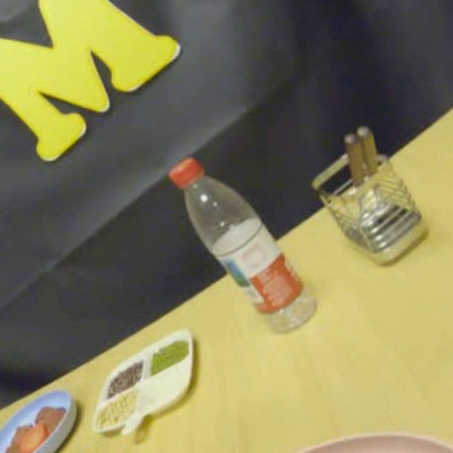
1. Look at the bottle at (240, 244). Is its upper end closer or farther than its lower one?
closer
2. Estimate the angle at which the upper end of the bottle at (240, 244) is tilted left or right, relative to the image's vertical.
35° left
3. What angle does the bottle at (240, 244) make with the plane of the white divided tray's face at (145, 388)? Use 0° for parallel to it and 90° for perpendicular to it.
80°
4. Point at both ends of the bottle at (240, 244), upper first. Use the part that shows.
(179, 164) and (295, 327)
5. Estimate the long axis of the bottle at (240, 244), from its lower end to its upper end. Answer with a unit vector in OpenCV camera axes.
x=-0.54, y=-0.83, z=-0.15
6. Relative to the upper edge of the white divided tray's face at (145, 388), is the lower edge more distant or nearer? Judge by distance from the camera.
nearer
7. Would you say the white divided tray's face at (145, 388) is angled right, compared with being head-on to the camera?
no
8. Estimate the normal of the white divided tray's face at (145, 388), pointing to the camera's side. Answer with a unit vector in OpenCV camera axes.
x=-0.59, y=-0.75, z=-0.30
